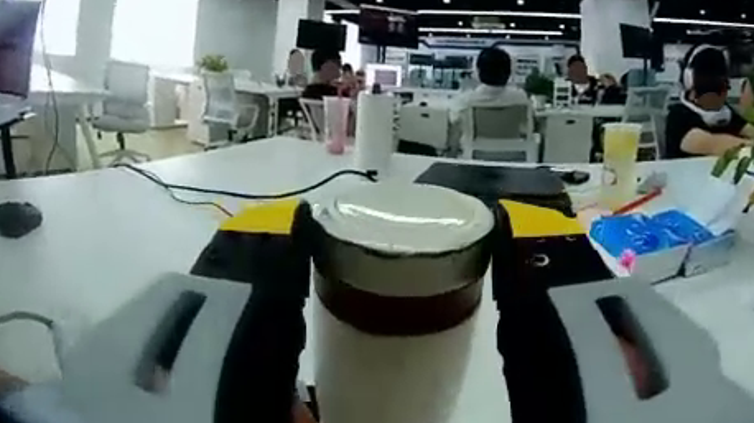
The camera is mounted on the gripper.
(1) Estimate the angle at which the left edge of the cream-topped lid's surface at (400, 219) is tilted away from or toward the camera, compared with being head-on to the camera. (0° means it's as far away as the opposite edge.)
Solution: 3 degrees toward the camera
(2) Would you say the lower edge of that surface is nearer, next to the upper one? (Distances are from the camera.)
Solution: yes
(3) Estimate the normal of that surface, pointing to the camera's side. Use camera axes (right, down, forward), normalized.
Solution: x=0.01, y=-0.81, z=-0.59
